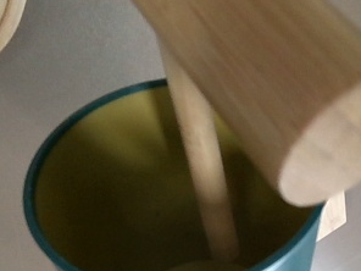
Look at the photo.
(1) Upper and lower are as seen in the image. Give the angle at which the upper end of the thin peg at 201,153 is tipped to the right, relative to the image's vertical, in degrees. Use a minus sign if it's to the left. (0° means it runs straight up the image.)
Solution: -14
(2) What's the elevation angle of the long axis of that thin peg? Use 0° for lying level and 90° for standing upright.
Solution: 13°.
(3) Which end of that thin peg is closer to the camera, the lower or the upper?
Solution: Upper.
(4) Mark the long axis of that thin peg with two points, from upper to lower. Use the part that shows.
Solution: 171,34 and 229,261
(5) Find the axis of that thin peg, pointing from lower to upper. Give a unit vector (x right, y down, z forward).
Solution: (-0.22, -0.79, -0.57)
